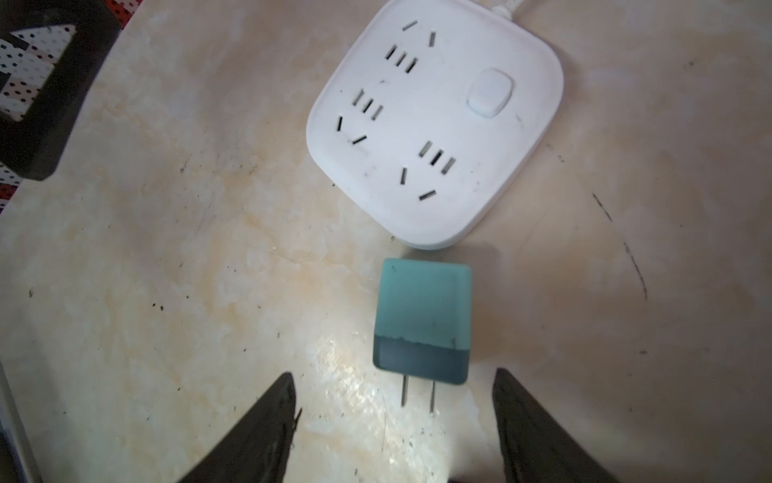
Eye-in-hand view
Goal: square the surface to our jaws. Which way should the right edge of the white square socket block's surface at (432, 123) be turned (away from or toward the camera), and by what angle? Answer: turn it away from the camera by 16°
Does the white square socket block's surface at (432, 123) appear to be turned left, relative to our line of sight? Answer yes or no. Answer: yes
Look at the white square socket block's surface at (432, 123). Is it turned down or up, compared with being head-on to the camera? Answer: up
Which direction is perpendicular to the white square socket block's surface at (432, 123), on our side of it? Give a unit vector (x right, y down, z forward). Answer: (-0.28, -0.09, -0.96)
